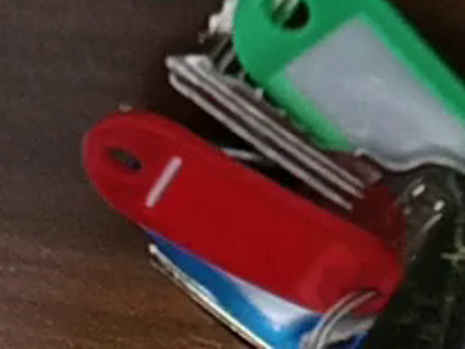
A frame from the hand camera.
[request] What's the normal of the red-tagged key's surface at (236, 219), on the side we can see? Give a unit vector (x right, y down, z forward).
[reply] (-0.35, 0.51, -0.79)
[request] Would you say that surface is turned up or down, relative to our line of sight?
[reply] Down
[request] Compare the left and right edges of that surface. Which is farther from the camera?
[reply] Left
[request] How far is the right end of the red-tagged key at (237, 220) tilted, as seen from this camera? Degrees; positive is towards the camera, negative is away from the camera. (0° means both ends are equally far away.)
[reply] 4
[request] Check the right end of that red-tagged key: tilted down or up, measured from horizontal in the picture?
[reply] Down
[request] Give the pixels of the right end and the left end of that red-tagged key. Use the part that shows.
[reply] (393, 295) and (89, 131)
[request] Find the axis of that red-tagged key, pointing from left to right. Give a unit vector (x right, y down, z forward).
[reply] (0.88, 0.47, -0.09)
